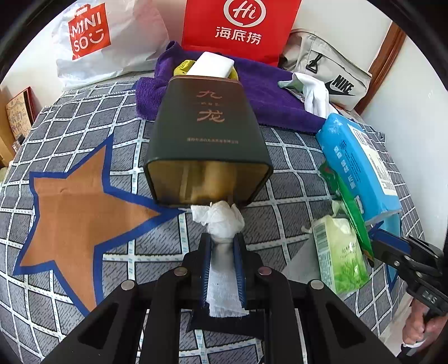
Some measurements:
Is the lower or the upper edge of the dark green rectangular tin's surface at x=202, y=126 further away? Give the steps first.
Normal (right, down, forward): (0.18, -0.53, -0.83)
Result: Upper

